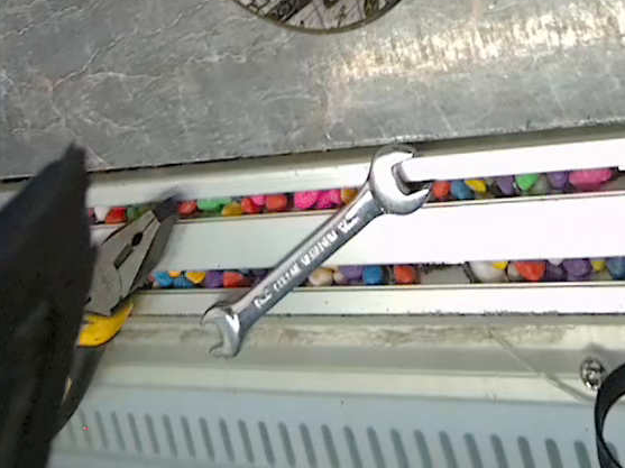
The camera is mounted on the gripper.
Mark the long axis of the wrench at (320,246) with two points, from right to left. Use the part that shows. (419,160) and (208,344)
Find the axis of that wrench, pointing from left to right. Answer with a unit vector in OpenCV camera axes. [0.61, -0.43, -0.67]
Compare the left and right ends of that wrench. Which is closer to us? right
